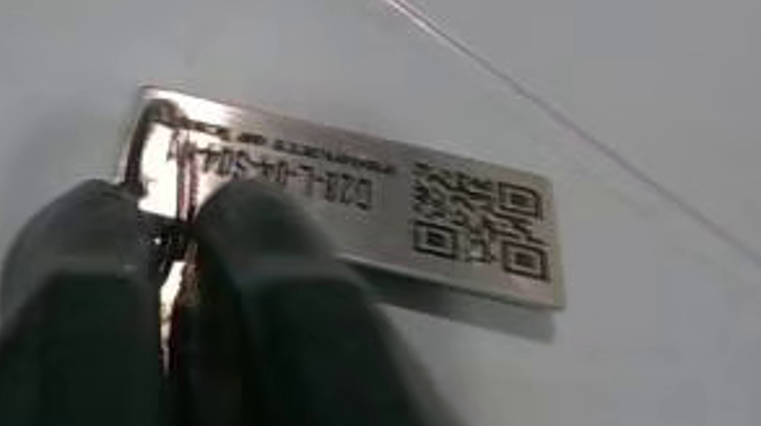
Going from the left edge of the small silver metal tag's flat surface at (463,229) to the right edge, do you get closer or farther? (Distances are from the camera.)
farther
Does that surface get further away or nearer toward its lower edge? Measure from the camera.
nearer
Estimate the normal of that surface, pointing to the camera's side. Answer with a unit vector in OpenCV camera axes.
[0.32, -0.55, -0.77]
